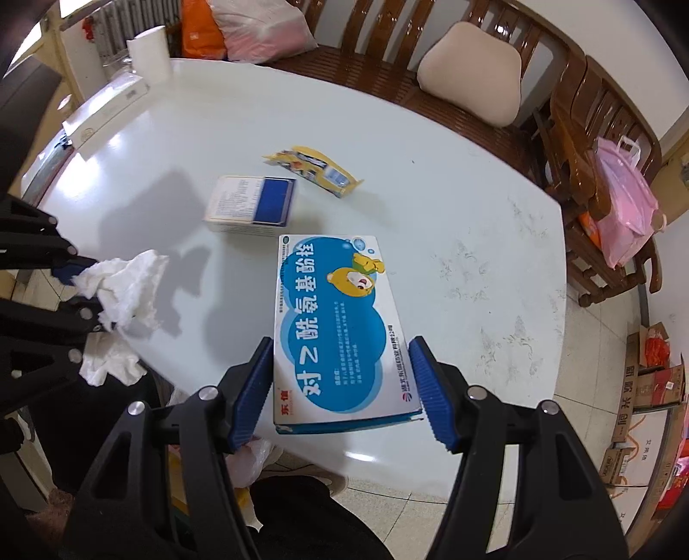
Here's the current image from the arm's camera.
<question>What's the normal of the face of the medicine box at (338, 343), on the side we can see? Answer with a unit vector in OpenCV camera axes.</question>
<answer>x=0.12, y=-0.65, z=-0.75</answer>
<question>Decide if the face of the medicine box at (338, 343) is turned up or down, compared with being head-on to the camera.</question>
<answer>up</answer>
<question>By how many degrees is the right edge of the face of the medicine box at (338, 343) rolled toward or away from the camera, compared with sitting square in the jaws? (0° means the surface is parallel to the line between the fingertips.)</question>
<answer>7 degrees away</answer>
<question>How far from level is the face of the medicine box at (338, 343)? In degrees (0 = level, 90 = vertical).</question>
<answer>20 degrees</answer>
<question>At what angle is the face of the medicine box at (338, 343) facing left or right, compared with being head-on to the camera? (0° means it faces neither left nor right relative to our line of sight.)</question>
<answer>7 degrees right</answer>
